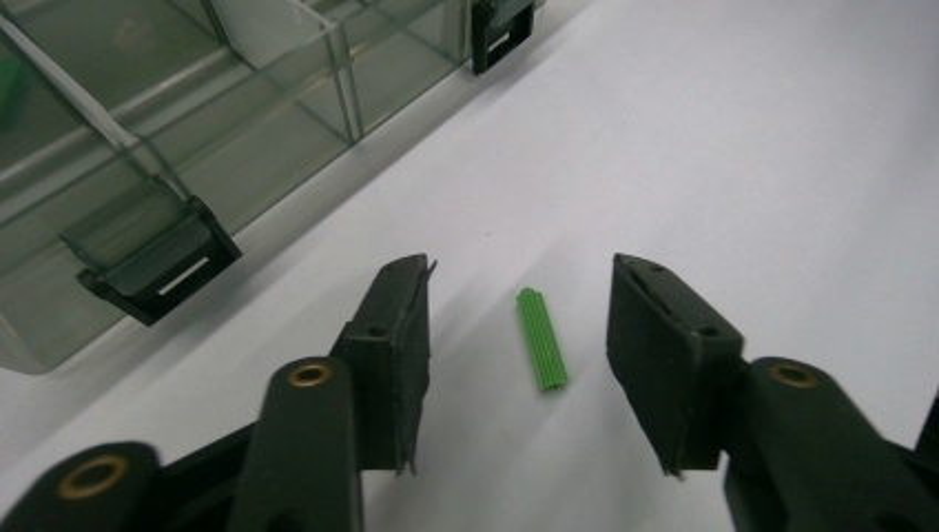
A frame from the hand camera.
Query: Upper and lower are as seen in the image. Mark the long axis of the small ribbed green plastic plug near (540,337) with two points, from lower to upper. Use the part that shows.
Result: (555,388) and (526,288)
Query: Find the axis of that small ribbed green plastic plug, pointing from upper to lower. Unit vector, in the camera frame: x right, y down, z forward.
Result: [0.20, 0.84, -0.51]
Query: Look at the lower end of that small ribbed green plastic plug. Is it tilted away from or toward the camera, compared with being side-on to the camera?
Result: Toward
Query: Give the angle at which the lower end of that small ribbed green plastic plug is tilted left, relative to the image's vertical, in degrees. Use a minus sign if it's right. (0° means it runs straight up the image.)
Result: -16
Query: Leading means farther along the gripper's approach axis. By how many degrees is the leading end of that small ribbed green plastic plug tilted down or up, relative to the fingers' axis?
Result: Up by 41°
